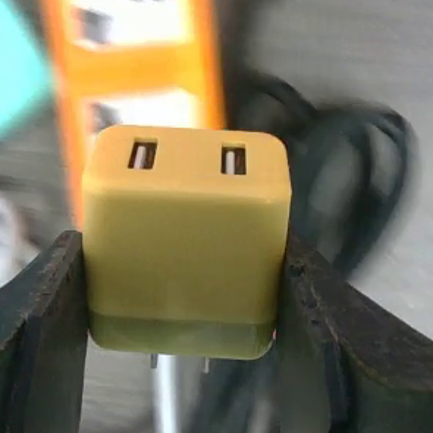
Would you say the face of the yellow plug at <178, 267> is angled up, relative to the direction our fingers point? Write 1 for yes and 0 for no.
1
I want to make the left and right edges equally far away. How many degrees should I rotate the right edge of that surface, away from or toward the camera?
turn it away from the camera by 5°
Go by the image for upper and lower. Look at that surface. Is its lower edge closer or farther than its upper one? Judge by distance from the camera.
farther
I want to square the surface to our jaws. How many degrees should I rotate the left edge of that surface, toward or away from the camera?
turn it toward the camera by 3°
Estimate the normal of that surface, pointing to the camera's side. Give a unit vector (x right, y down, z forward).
(-0.02, 0.49, -0.87)
